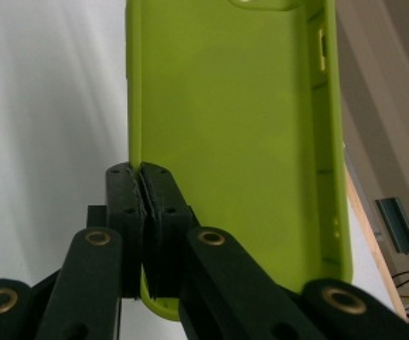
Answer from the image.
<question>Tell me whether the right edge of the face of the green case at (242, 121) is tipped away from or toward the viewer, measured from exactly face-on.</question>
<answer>Away</answer>
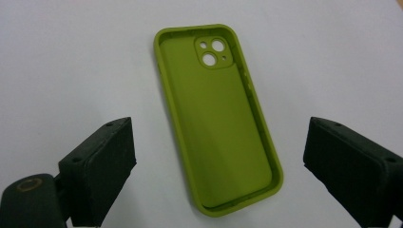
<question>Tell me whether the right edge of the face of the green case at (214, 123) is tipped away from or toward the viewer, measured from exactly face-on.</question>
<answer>Away</answer>
